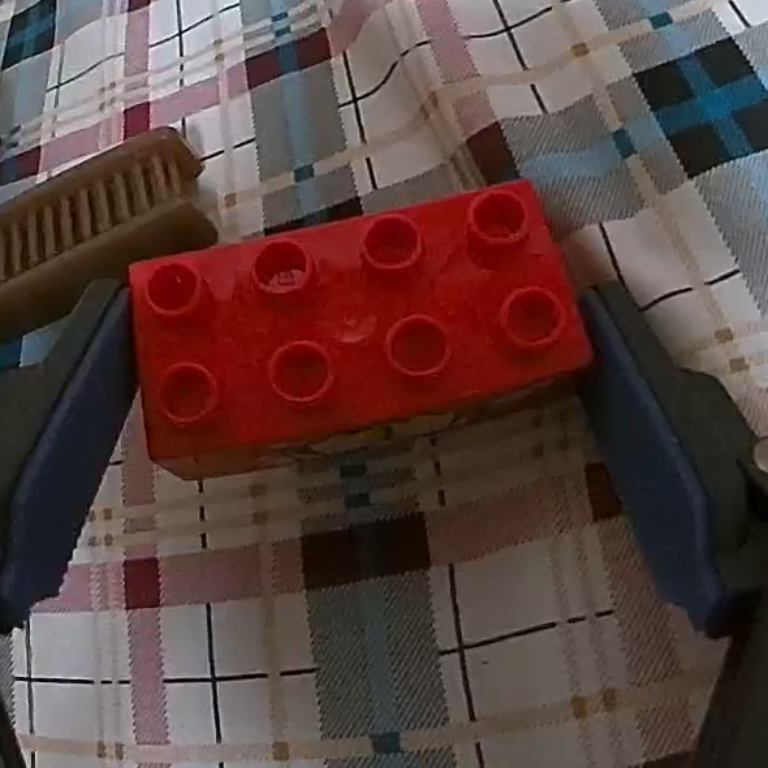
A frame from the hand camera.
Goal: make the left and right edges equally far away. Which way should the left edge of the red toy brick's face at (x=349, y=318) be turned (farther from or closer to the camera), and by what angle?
turn it 5 degrees closer to the camera
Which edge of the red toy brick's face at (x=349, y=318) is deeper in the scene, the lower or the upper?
the upper edge
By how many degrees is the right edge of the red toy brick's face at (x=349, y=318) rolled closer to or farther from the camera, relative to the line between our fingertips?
5 degrees closer to the camera
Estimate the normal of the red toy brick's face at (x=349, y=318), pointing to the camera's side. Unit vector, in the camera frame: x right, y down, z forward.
x=-0.04, y=-0.20, z=-0.98
